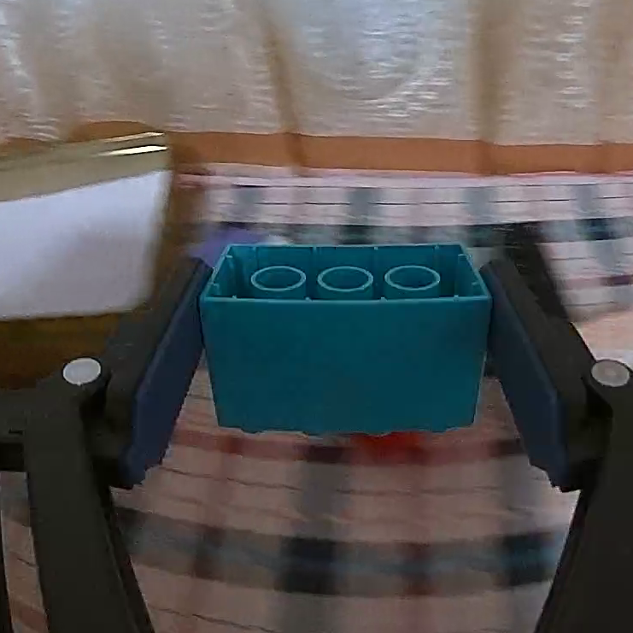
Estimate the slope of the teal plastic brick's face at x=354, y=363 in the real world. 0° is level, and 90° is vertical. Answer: 74 degrees
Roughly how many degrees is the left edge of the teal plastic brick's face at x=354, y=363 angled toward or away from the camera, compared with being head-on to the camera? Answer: 0 degrees
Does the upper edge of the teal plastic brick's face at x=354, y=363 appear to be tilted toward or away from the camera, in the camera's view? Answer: Toward
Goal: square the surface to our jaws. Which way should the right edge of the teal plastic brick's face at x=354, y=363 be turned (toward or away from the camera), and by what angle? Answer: Turn it 1 degree away from the camera
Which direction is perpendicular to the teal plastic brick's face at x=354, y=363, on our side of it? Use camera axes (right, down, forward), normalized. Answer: [-0.07, 0.52, -0.85]
